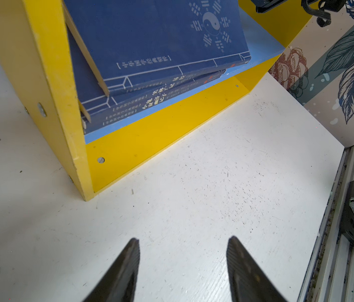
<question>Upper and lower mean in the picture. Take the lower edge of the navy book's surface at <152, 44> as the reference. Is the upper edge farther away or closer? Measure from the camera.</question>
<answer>Farther away.</answer>
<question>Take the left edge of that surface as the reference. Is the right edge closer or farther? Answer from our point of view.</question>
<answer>Farther.</answer>
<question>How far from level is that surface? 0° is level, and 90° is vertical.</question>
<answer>26 degrees.</answer>
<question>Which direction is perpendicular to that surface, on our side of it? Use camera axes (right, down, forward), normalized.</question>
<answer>(0.58, -0.13, -0.81)</answer>
